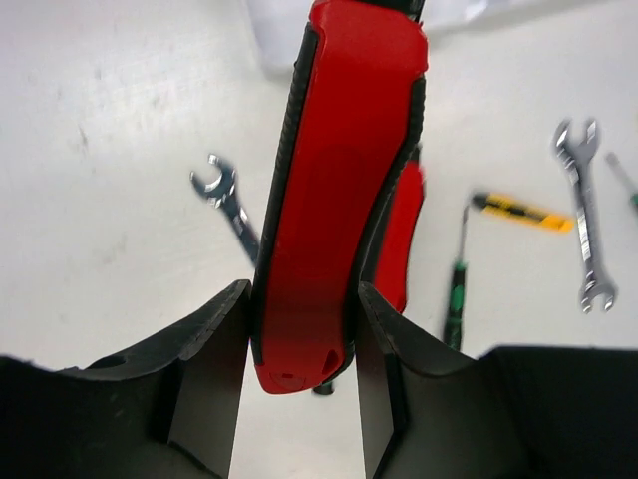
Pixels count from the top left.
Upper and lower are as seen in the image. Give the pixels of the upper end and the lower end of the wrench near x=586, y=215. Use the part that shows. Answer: x=570, y=118 and x=602, y=312
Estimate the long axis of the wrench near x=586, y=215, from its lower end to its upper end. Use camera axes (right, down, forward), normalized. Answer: [-0.33, -0.91, -0.24]
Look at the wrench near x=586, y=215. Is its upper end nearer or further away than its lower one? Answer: Nearer.
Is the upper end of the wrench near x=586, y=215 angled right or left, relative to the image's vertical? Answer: Left.
